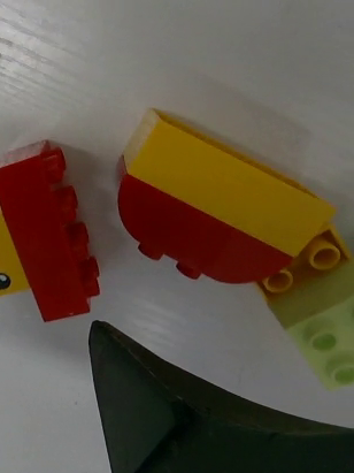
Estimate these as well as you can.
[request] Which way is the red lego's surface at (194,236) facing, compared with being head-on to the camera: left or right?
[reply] Right
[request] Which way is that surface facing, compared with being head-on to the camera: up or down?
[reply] Down
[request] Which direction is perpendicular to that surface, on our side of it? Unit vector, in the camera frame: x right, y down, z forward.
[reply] [0.10, 0.41, -0.90]
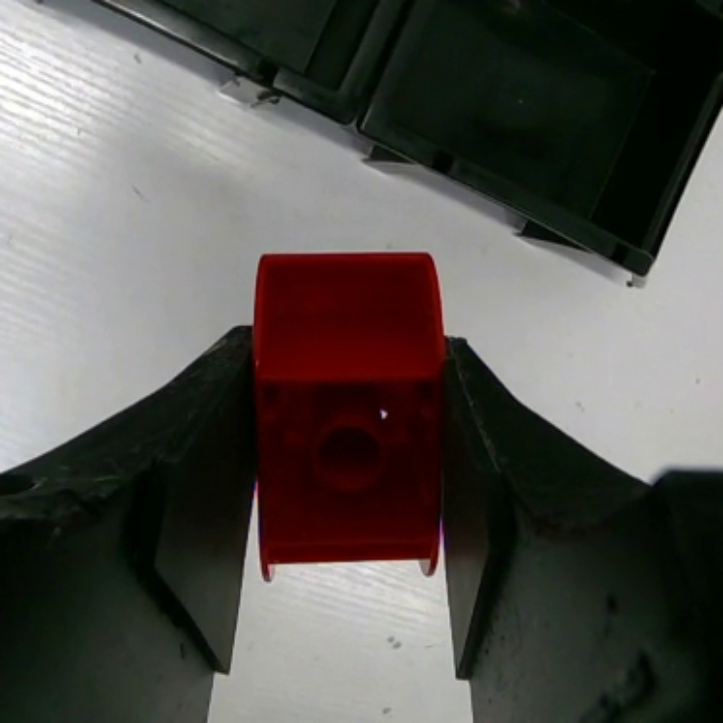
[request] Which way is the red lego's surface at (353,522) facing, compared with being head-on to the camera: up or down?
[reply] Down
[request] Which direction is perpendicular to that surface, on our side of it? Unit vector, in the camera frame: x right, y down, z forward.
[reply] [0.05, 0.27, -0.96]
